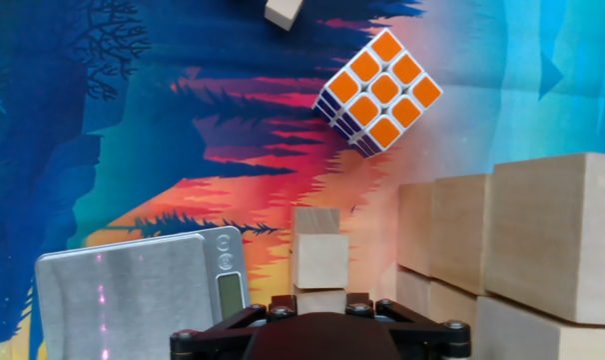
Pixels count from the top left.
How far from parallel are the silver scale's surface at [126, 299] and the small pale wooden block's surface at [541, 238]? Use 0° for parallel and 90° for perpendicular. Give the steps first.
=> Normal (right, down, forward): [0.12, -0.05, -0.99]
Other normal: [-0.99, -0.09, -0.14]
Result: 89°.
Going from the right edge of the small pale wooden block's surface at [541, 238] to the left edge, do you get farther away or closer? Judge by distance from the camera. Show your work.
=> Normal (right, down, forward): [-0.99, -0.09, -0.14]
Result: Farther away.
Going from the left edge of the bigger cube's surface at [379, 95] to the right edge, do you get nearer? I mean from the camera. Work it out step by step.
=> Normal (right, down, forward): [0.12, -0.03, -0.99]
Result: Nope.
